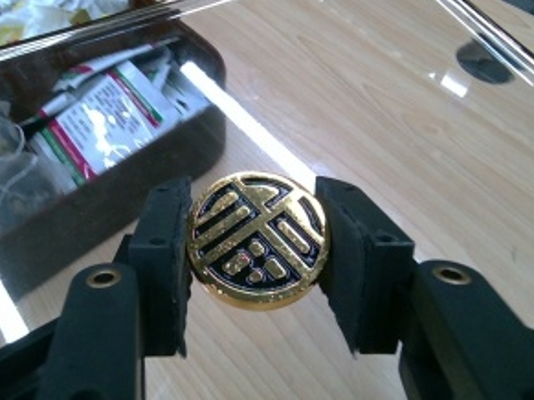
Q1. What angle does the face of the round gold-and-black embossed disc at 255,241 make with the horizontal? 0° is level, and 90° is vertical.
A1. 1 deg

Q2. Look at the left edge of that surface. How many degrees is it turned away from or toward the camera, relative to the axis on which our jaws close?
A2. 3 deg away

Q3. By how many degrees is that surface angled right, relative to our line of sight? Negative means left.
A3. 2

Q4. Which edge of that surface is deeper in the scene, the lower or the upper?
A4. upper

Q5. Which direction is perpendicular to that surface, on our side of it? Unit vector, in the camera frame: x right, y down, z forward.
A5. (0.06, -0.48, -0.88)

